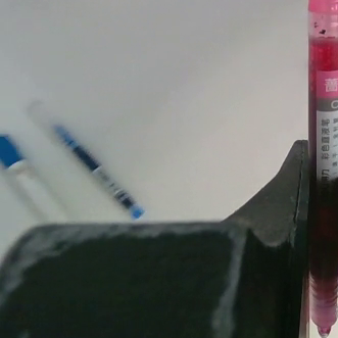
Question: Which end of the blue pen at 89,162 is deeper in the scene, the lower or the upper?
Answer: upper

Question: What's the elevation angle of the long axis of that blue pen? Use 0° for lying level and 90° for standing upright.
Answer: 2 degrees

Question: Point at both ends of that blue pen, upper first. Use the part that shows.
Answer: 33,104 and 140,216

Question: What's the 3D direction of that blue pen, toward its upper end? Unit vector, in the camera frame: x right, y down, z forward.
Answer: [-0.66, -0.70, 0.28]

